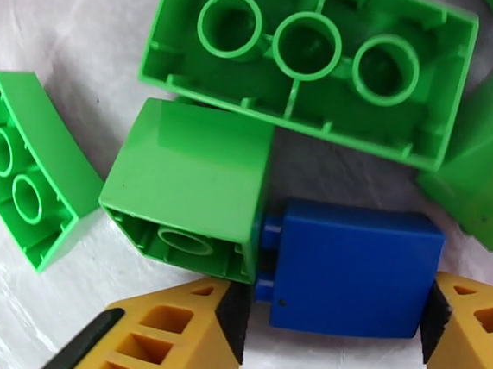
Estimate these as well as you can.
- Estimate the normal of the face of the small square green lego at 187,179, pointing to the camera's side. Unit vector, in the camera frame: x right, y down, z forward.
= x=-0.05, y=-0.51, z=-0.86
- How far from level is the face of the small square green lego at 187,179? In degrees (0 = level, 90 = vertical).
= 46°
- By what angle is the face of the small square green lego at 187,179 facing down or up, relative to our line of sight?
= Up by 32°
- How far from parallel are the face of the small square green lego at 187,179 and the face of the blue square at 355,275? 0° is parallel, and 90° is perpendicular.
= 45°
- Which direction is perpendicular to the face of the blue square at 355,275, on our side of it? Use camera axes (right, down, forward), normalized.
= x=-0.16, y=0.25, z=-0.95
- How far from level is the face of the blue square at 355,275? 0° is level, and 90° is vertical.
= 1°
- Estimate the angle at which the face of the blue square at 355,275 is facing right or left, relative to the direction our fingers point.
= Right by 4°
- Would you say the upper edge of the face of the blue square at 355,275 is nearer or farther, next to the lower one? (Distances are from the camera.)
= Nearer
